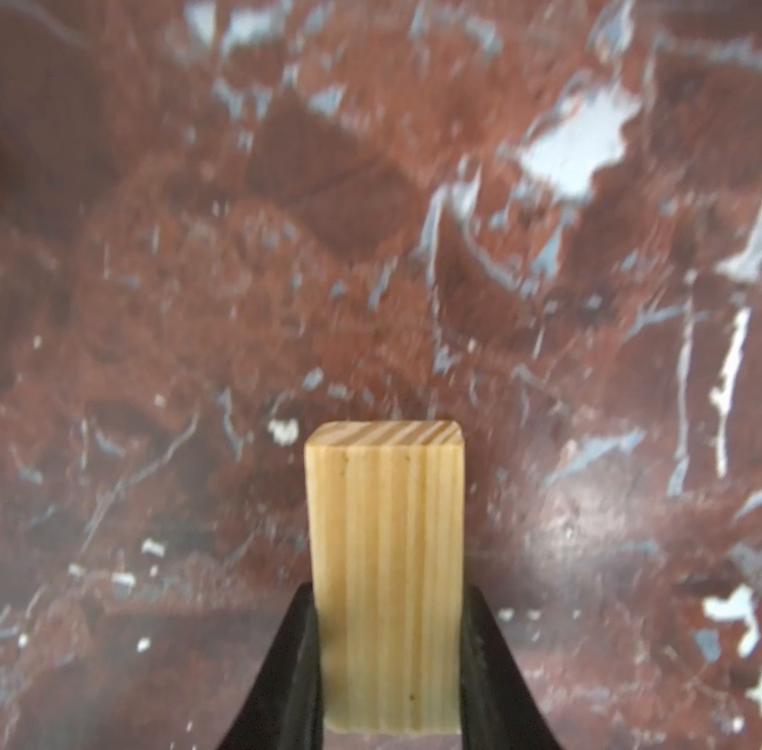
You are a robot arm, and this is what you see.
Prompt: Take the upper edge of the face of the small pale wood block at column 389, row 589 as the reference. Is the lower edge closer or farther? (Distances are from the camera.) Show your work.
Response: Normal (right, down, forward): [-0.07, 0.20, -0.98]
Result: farther

